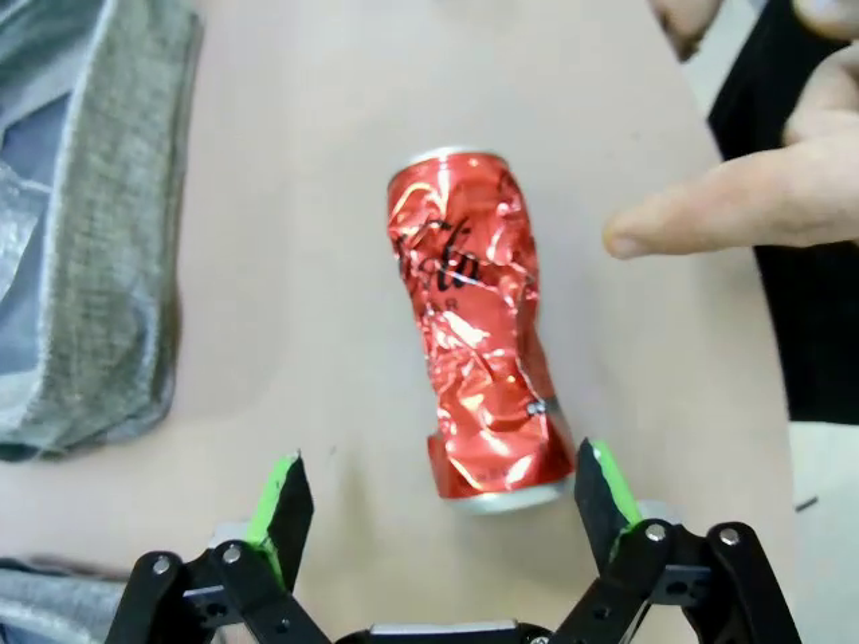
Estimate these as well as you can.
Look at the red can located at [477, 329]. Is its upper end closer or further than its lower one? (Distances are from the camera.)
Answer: Further
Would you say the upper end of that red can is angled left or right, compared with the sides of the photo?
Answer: Left
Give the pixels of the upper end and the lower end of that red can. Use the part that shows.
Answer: [446, 148] and [503, 510]
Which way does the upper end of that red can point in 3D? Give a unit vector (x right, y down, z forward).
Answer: [-0.13, -0.95, 0.27]
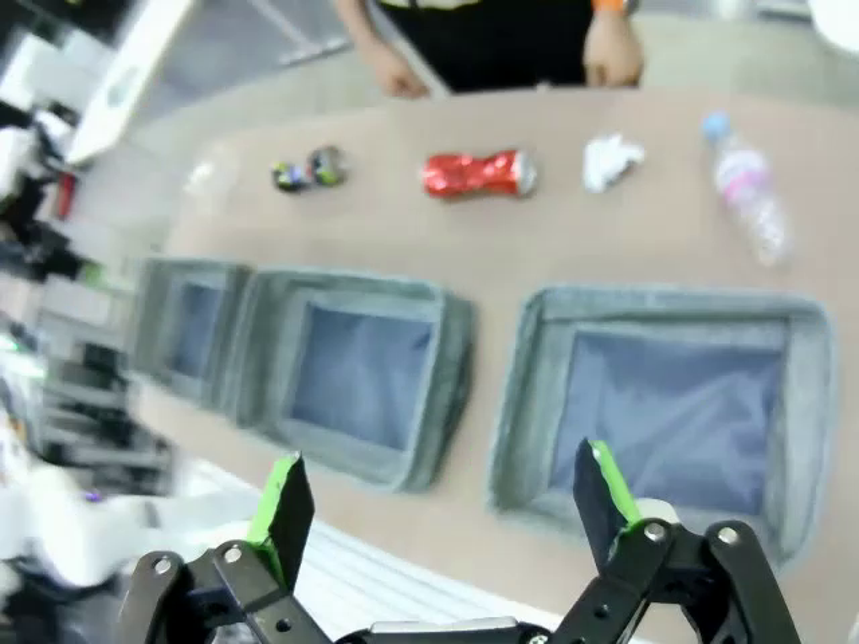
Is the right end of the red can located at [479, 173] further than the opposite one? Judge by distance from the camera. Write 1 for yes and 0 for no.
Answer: 0
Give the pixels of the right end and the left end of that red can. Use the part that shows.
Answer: [536, 173] and [422, 175]
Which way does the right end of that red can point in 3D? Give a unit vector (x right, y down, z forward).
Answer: [0.86, 0.11, -0.49]
